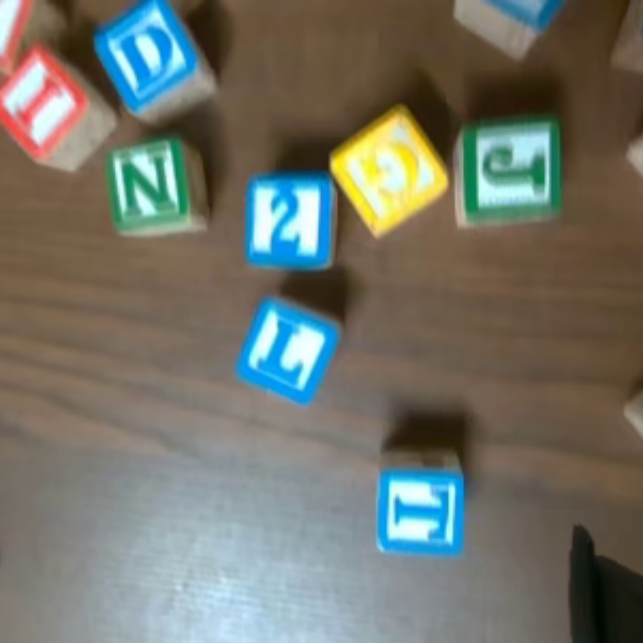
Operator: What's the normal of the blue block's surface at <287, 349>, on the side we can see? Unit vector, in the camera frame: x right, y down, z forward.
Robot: x=-0.09, y=0.08, z=-0.99
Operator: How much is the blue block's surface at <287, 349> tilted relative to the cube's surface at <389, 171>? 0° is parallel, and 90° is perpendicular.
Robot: 1°
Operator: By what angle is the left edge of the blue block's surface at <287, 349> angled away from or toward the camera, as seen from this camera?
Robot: 8° away from the camera
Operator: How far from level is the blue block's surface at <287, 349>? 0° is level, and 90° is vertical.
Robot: 0°
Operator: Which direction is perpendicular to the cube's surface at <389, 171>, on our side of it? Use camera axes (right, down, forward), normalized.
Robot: x=-0.08, y=0.09, z=-0.99
